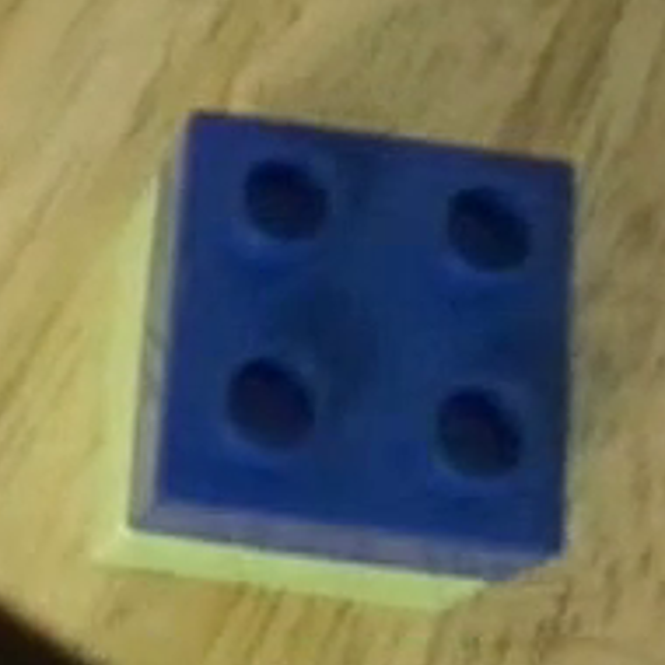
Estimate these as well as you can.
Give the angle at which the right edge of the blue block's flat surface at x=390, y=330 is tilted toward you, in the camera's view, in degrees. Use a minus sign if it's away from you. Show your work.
Normal (right, down, forward): [0.06, -0.16, -0.98]
Result: -5
